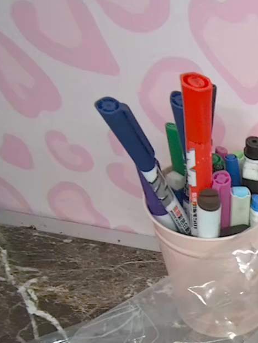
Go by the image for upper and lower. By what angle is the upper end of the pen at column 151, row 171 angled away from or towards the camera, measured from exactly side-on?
40 degrees towards.
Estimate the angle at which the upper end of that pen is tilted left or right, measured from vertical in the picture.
31 degrees left.
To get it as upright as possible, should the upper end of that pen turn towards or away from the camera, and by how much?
Turn it 8 degrees away from the camera.
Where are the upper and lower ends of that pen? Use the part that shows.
column 105, row 96 and column 189, row 233
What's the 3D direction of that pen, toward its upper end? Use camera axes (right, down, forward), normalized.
(-0.41, -0.68, -0.61)
